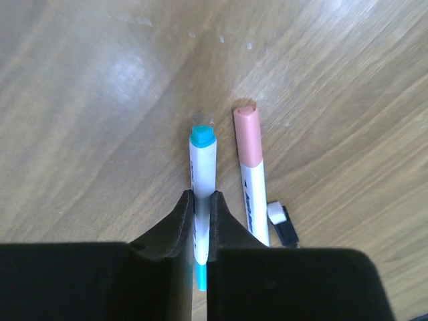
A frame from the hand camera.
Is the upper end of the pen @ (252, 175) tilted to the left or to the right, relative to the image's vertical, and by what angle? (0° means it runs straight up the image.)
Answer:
5° left
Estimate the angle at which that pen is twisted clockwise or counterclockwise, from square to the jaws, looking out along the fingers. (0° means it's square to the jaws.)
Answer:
9° CCW
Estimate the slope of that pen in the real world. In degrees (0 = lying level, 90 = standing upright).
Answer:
1°
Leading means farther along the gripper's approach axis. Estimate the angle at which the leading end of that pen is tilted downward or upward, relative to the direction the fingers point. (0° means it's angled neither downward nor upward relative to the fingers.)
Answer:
72° up
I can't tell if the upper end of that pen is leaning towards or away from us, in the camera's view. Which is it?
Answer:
towards
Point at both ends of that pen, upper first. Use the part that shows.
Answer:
(245, 106) and (259, 246)
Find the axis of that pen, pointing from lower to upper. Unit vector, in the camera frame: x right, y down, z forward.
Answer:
(-0.16, -0.84, -0.52)
